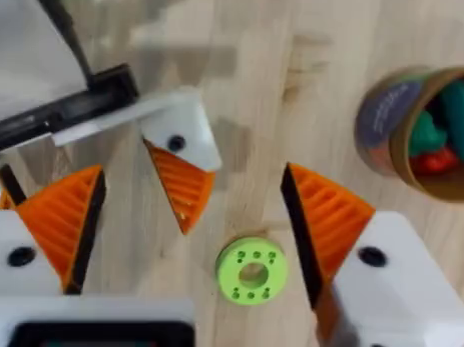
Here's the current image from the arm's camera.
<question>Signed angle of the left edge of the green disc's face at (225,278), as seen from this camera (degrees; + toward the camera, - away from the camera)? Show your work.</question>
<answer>Normal (right, down, forward): (0.23, 0.28, -0.93)
Result: 14</answer>
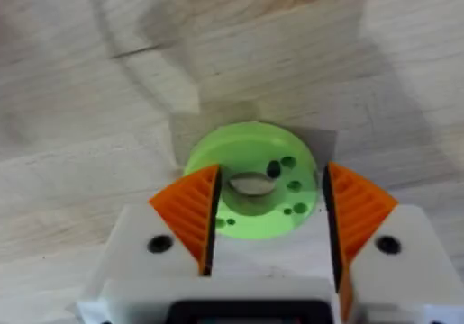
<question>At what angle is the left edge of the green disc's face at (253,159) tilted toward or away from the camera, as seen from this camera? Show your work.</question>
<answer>Normal (right, down, forward): (-0.09, 0.58, -0.81)
Result: 2° away from the camera</answer>
